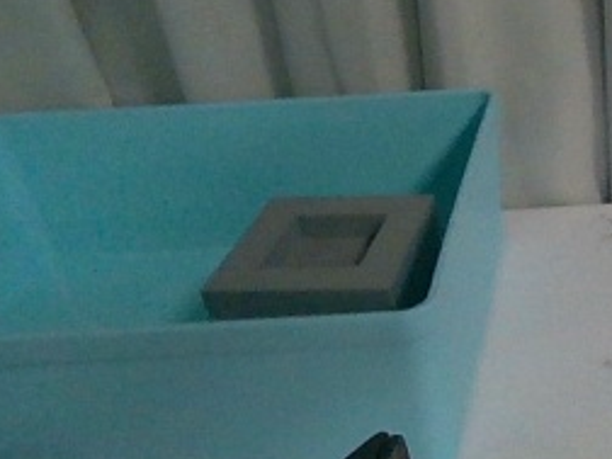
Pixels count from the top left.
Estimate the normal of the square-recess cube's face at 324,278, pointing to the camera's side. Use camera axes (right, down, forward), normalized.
x=-0.22, y=-0.84, z=-0.49
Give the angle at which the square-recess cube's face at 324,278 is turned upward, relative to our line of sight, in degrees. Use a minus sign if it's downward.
57
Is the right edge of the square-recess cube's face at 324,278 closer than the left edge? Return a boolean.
True
